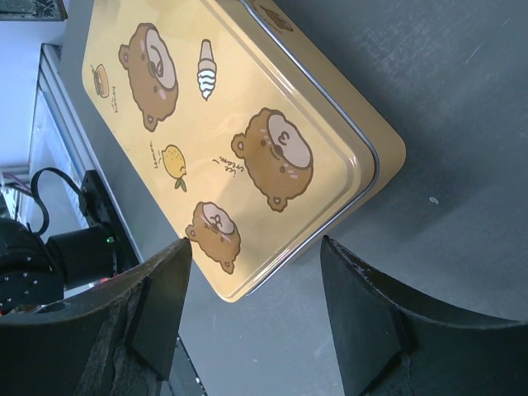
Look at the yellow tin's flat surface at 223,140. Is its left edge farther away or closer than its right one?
Farther away.
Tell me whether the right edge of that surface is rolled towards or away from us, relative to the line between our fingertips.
Towards us.
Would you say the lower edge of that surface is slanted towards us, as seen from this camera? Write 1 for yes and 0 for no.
0
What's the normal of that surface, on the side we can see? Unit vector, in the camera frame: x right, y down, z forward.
[-0.63, 0.23, -0.74]
